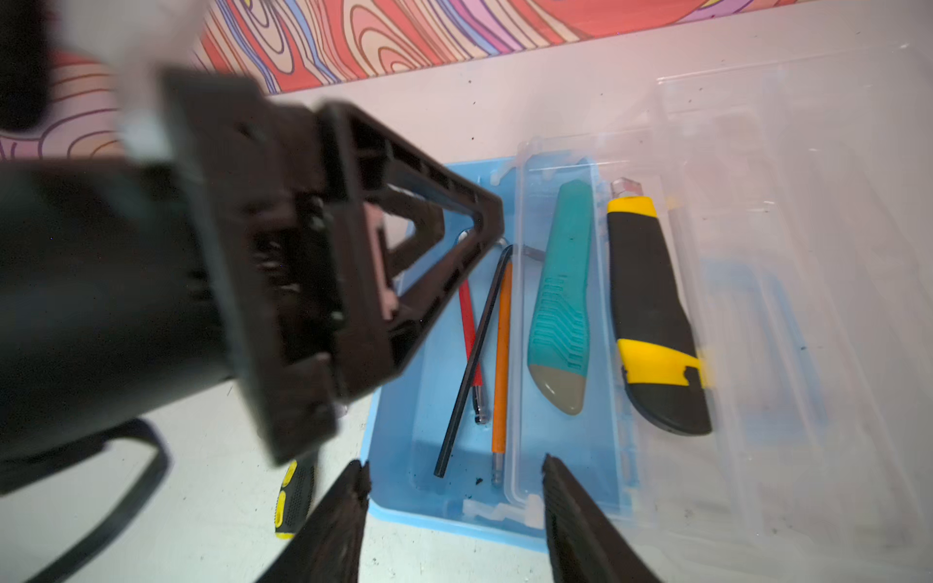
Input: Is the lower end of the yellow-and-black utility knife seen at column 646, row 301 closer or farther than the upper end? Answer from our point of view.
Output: closer
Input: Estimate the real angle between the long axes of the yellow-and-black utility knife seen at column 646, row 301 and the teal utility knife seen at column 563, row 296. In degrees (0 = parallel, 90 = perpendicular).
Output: 8°
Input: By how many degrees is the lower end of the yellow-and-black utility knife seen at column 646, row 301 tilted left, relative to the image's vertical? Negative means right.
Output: -11
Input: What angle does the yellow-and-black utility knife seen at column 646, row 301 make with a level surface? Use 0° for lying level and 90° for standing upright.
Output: 2°
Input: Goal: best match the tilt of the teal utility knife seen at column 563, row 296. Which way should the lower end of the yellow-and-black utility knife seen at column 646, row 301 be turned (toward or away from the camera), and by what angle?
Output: turn it 2° toward the camera
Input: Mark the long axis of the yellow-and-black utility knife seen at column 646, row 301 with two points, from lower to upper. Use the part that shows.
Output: column 673, row 434 and column 622, row 178
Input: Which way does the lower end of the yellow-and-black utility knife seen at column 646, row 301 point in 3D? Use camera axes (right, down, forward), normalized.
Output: x=-0.08, y=0.87, z=-0.49
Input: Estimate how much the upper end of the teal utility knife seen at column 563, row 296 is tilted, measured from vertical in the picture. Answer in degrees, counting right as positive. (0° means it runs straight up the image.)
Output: 6
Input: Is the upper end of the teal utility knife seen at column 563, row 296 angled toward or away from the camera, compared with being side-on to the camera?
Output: away from the camera
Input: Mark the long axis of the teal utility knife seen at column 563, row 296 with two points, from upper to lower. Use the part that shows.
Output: column 574, row 180 and column 552, row 411
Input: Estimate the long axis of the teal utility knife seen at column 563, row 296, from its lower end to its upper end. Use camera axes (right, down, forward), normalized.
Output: x=0.22, y=-0.86, z=0.45
